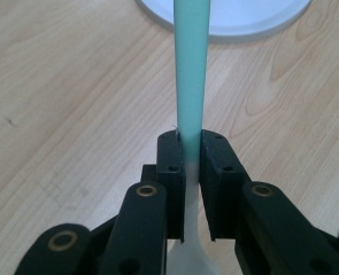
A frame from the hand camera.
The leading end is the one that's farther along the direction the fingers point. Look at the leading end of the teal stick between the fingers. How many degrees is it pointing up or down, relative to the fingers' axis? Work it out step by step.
Ends: lower <189, 162>; upper <194, 0>
Axis, upper to lower (right, down, forward): [0.03, 0.78, 0.63]
Fingers: [-0.02, -0.30, 0.95]
Result: 69° down
